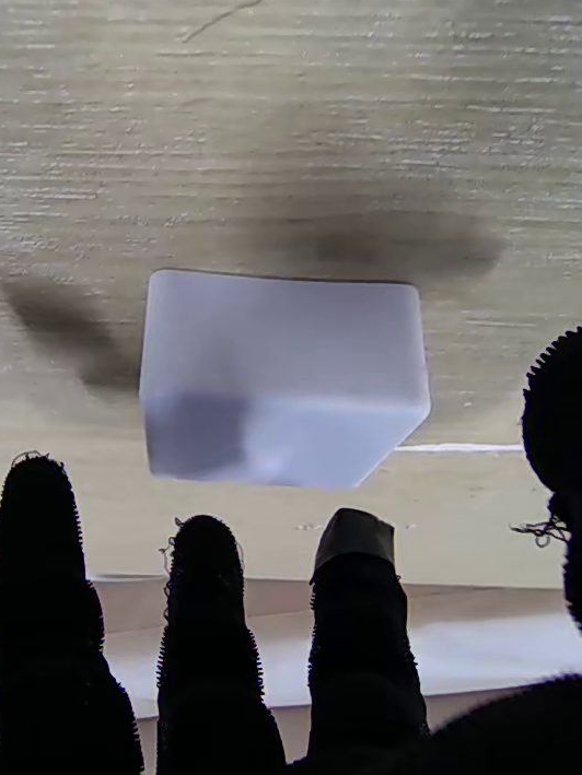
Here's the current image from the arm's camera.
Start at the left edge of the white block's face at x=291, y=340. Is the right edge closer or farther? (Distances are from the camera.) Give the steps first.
Normal (right, down, forward): x=0.15, y=-0.39, z=-0.91
Result: Farther

